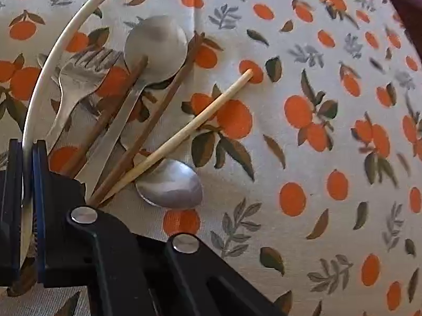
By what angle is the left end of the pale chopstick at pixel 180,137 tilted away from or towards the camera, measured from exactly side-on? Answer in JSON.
{"direction": "towards", "degrees": 31}
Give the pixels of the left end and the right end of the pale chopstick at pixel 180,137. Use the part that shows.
101,197 and 252,70
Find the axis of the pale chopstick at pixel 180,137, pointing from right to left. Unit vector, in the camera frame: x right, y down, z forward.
[-0.64, 0.58, -0.50]
